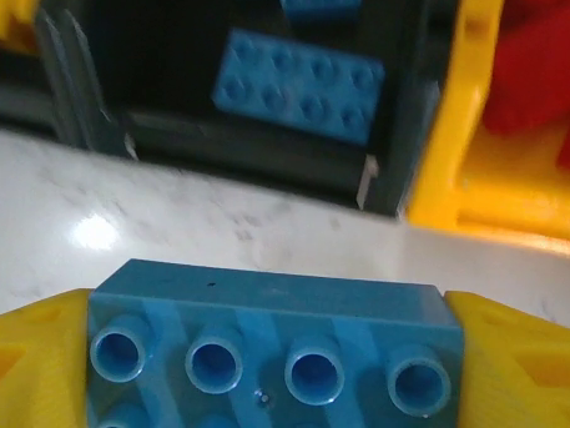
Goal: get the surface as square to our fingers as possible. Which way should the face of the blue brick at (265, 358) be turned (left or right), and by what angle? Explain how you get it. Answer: Normal (right, down, forward): (-0.06, 0.08, -1.00)
Fingers: (-0.02, -0.56, 0.83)
Result: Turn it 5° right.
